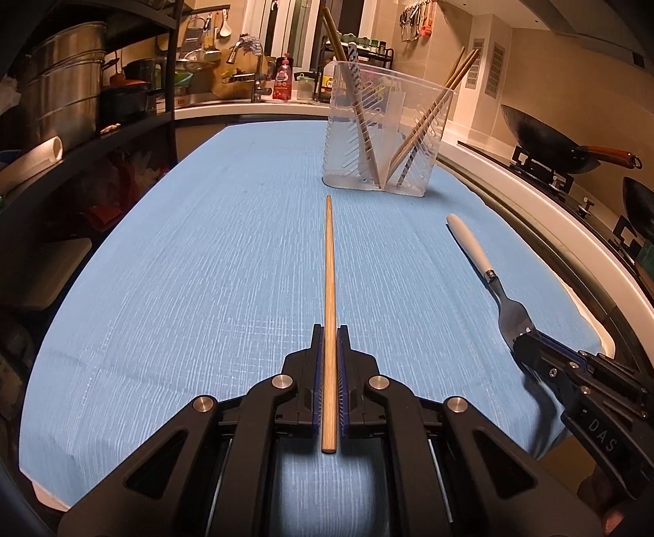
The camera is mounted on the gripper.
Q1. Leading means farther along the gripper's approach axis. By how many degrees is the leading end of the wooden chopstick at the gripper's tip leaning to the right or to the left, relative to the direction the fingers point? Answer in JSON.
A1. {"direction": "none", "degrees": 0}

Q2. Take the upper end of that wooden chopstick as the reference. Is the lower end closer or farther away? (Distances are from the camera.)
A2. closer

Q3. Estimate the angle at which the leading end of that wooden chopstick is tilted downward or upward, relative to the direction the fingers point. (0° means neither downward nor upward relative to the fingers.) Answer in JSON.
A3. {"direction": "up", "degrees": 21}

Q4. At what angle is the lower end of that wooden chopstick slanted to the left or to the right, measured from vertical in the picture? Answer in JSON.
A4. {"direction": "right", "degrees": 1}

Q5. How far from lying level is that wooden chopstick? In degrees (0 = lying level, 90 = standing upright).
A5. 4 deg

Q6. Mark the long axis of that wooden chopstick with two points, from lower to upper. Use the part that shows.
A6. (331, 453) and (329, 195)

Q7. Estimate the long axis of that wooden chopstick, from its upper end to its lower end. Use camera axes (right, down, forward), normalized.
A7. [0.00, 0.59, -0.81]

